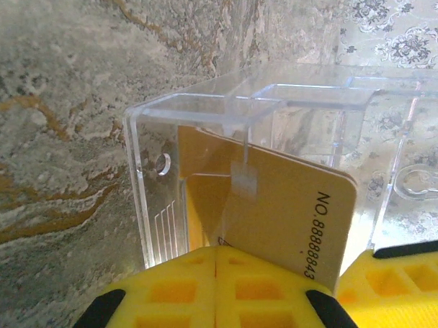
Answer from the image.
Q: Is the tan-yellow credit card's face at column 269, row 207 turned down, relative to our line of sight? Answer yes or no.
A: Yes.
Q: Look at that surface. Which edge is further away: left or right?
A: The left edge.
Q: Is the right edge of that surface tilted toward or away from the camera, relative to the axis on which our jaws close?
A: Toward the camera.
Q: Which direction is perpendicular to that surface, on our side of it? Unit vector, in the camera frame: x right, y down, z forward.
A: [-0.60, 0.28, -0.75]
